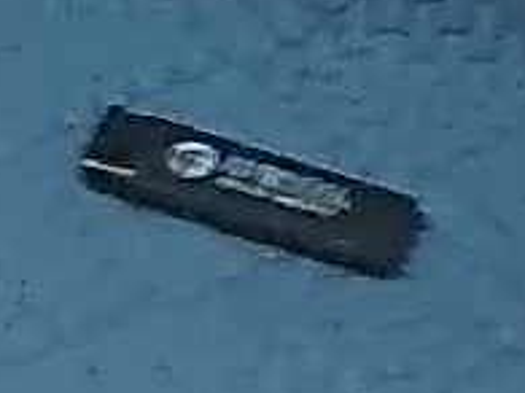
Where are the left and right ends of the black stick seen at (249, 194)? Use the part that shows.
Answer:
(81, 139) and (419, 248)
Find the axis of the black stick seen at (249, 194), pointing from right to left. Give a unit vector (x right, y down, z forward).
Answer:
(-0.93, -0.28, 0.25)
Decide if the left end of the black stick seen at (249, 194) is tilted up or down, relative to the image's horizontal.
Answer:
up
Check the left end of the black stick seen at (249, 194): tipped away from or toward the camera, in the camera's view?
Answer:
away
